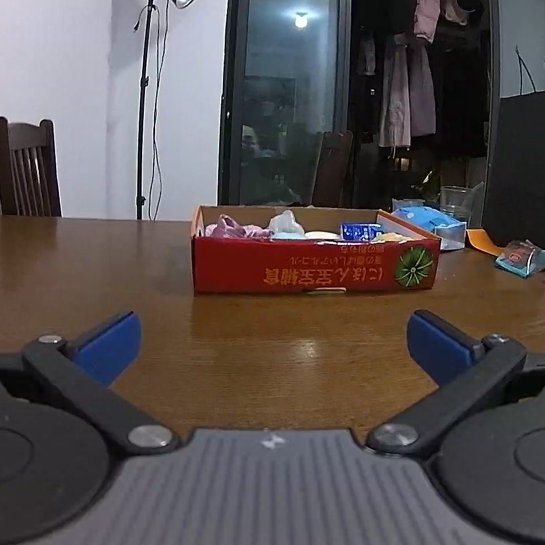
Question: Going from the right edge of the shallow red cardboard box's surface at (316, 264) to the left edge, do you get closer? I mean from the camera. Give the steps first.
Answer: Normal (right, down, forward): [0.13, 0.36, -0.93]
Result: Yes.

